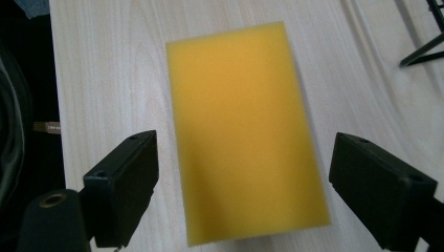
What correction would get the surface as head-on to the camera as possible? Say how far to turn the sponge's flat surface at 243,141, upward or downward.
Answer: Turn it down by 6°
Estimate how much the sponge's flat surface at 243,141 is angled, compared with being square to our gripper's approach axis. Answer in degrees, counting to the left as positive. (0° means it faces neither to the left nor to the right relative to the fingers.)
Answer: 5
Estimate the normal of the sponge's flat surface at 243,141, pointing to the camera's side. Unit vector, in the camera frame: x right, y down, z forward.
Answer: x=-0.07, y=-0.16, z=-0.98
